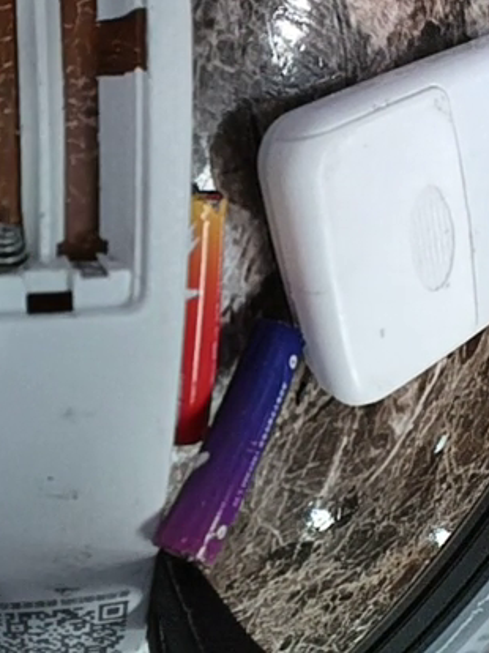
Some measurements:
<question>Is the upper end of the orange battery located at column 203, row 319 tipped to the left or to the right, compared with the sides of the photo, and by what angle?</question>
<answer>to the right by 4°</answer>
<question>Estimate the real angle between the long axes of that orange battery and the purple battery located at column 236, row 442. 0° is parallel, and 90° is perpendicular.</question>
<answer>45°</answer>
